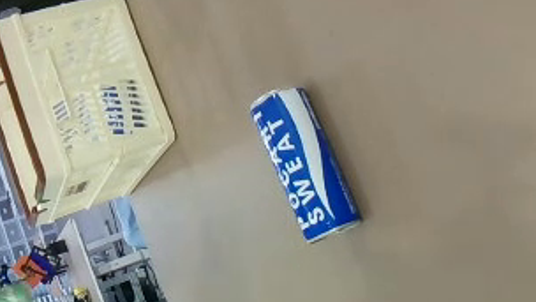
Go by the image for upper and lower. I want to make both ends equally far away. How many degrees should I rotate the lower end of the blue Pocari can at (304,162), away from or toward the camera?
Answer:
Turn it away from the camera by 10°
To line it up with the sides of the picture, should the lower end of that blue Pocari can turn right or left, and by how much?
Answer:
Turn it left by 24°
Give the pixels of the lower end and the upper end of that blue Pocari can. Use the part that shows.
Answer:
(334,234) and (272,91)
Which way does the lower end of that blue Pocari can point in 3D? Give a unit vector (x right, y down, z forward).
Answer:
(0.39, 0.90, -0.22)
